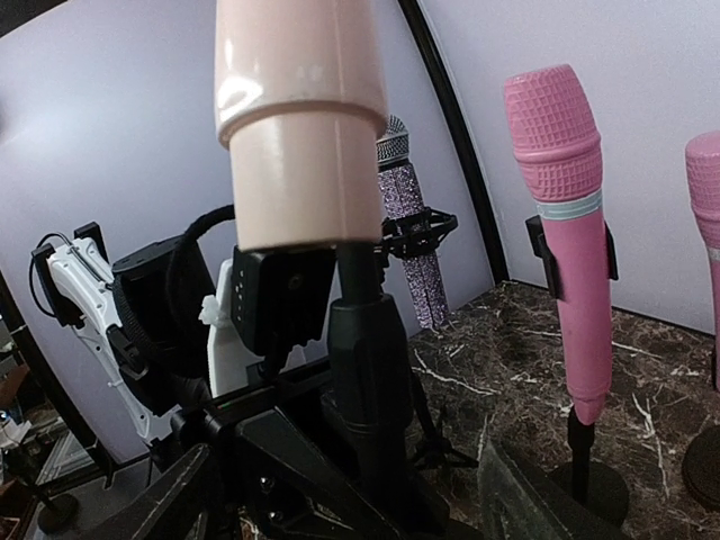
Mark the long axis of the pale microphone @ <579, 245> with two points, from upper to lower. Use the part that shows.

<537, 70> and <590, 424>

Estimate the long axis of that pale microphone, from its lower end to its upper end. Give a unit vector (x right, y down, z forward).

[-0.39, -0.83, -0.40]

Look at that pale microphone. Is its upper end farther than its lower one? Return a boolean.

False

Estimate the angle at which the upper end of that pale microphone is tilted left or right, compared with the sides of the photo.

Left by 9 deg

